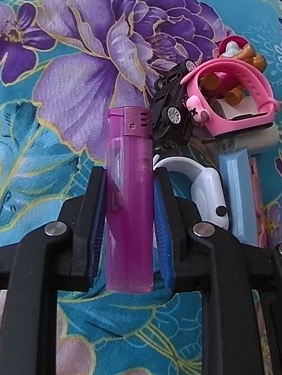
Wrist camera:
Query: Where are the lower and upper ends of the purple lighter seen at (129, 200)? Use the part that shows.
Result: (129, 293) and (130, 106)
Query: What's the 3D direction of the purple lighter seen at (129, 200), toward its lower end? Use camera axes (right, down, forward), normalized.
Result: (0.01, 1.00, -0.08)
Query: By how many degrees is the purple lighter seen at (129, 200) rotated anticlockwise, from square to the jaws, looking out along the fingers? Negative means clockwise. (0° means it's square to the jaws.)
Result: 0
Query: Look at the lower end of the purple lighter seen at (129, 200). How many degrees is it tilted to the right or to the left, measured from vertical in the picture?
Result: 0 deg
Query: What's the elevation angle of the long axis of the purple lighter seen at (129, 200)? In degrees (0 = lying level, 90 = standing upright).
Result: 11 deg
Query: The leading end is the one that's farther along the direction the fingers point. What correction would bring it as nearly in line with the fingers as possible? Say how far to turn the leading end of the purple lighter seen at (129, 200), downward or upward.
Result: Turn it 53 deg down
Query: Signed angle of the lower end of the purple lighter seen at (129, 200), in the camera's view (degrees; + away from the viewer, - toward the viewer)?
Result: -2
